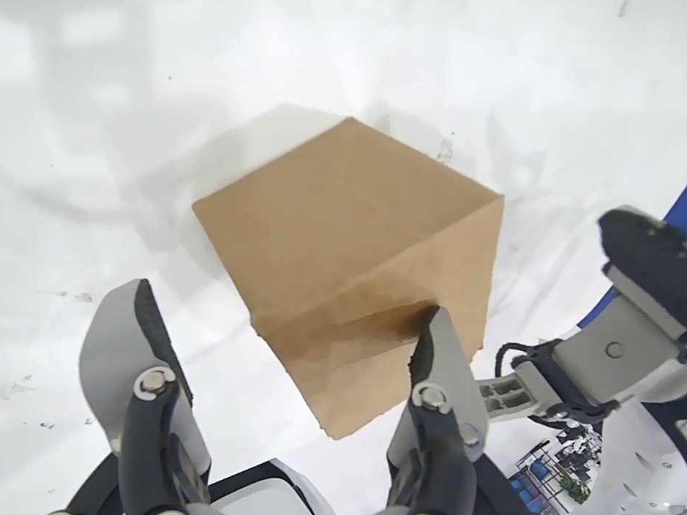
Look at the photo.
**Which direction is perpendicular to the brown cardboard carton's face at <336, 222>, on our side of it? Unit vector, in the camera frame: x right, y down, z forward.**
(-0.16, -0.66, -0.73)

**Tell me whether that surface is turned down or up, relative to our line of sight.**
up

